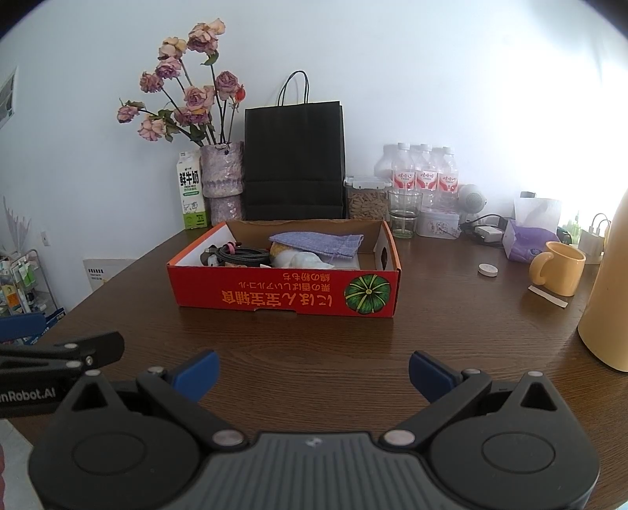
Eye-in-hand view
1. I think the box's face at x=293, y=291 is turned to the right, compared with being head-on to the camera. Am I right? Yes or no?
no
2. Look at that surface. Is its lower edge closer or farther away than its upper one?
farther away
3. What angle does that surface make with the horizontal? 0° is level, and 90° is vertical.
87 degrees
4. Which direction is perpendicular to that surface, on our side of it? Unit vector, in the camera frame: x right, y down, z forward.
x=-0.13, y=0.42, z=-0.90
